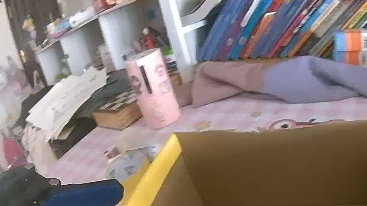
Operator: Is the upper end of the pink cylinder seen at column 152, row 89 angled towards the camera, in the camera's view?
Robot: Yes.
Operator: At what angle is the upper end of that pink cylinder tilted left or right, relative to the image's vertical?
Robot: 19° left.
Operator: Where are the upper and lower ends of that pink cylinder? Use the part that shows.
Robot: column 140, row 51 and column 166, row 126
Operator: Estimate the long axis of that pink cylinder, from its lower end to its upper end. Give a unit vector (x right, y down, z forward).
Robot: x=-0.31, y=-0.88, z=-0.35
